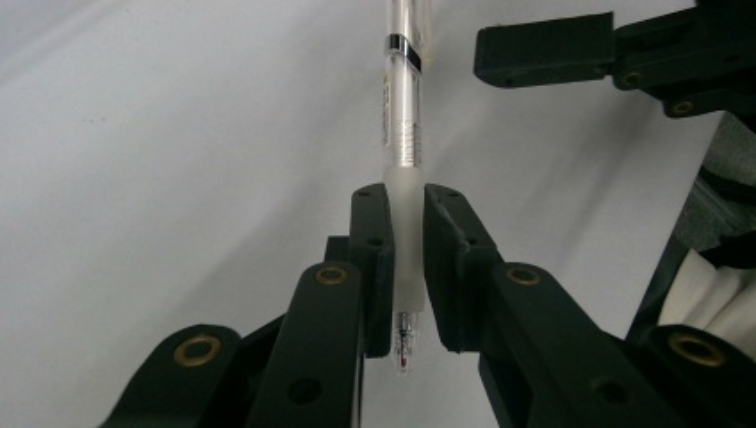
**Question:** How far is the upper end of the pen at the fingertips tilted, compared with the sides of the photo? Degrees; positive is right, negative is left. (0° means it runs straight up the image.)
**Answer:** -1

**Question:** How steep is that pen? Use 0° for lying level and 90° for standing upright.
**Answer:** 14°

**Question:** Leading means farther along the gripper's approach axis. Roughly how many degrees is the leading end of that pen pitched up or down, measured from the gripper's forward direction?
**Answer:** 73° up

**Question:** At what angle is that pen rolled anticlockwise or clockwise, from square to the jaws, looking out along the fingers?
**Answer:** 1° anticlockwise

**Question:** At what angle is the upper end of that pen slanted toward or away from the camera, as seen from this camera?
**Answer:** 3° away from the camera

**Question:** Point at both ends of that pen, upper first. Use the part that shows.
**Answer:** <401, 0> and <409, 373>

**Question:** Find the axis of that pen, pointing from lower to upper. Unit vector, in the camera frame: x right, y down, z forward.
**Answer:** (-0.02, -1.00, -0.01)

